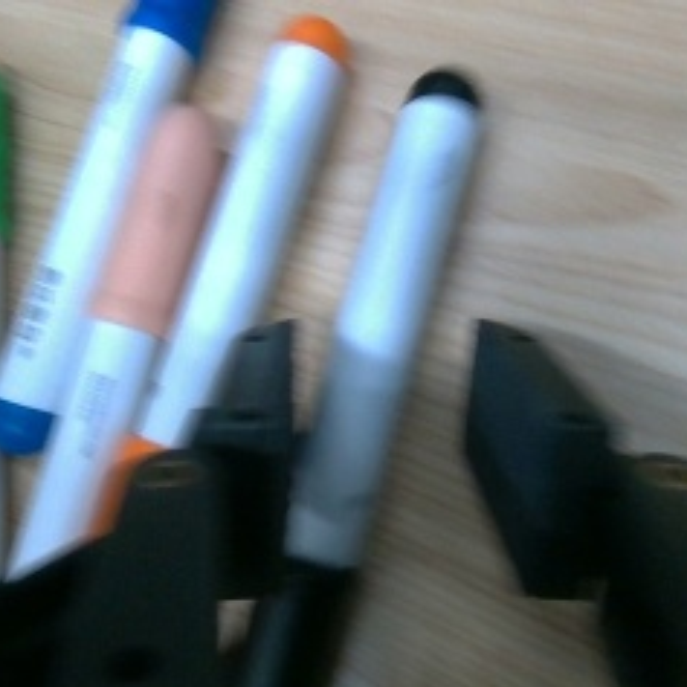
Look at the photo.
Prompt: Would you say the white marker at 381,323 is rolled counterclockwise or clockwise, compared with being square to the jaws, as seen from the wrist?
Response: CW

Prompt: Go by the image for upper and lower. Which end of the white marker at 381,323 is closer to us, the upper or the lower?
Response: Lower

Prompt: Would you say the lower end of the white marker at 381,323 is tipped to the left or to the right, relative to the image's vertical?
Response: Left

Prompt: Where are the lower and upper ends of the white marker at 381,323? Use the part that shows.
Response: 312,562 and 453,73

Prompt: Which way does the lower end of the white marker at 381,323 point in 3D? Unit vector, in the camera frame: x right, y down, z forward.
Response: [-0.28, 0.95, -0.10]

